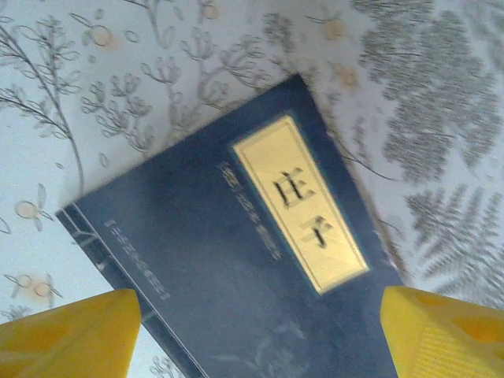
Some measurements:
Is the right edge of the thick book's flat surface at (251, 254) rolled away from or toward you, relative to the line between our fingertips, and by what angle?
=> 6 deg away.
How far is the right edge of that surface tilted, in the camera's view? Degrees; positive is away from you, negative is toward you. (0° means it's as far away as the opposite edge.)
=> 5
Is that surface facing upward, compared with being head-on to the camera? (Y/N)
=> N
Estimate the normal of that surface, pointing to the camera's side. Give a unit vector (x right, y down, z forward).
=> [0.09, 0.22, -0.97]
